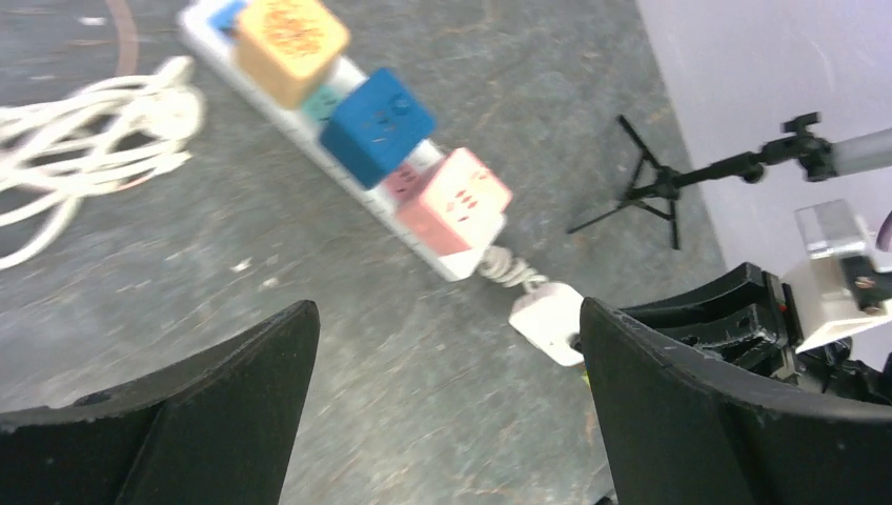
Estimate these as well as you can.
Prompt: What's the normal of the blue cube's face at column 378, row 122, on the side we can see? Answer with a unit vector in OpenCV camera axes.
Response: x=0.44, y=-0.11, z=-0.89

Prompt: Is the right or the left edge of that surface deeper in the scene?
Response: right

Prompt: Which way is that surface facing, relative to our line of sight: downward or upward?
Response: up

